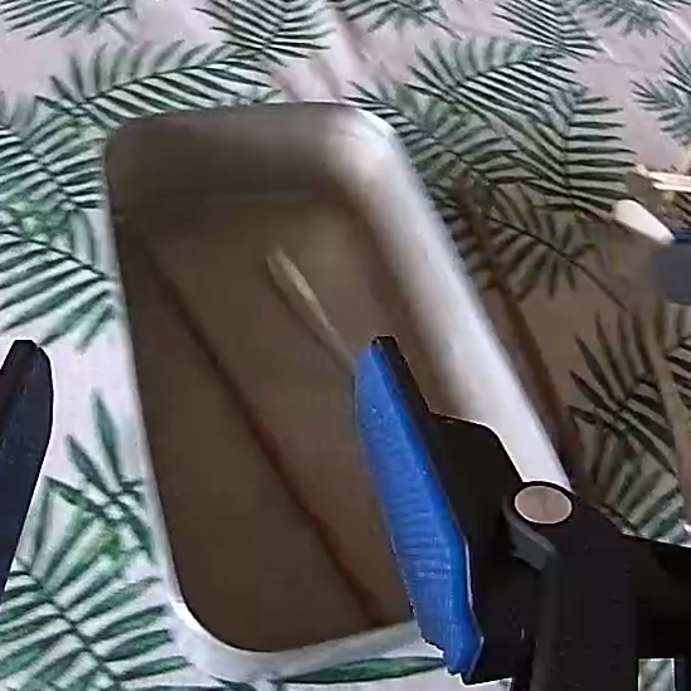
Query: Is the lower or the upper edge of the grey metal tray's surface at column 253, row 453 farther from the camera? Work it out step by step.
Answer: Normal (right, down, forward): (0.21, -0.53, -0.82)
Result: Upper
